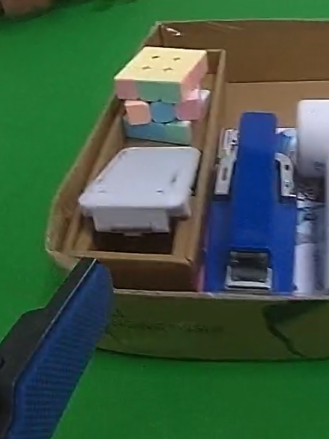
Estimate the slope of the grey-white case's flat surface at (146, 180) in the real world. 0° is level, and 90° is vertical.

13°

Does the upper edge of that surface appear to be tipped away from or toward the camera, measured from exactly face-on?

away

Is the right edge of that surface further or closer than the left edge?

closer

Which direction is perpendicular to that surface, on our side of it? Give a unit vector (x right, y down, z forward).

x=-0.08, y=-0.85, z=-0.52

